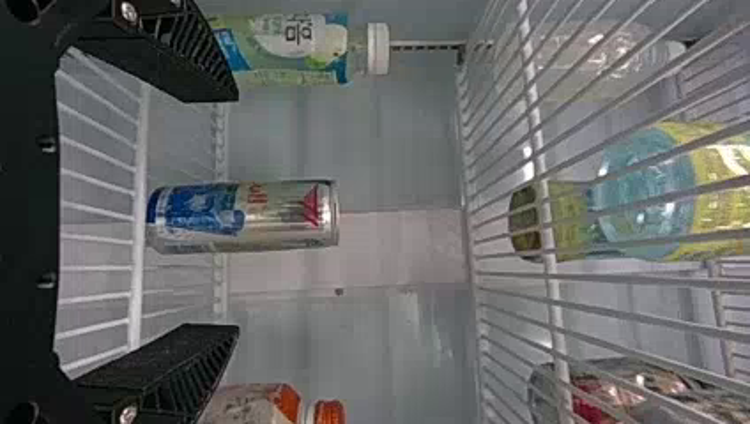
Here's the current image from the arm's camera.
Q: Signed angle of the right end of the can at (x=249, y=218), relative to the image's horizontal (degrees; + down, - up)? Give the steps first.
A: Ends: right (x=339, y=214); left (x=146, y=224)
Result: -3
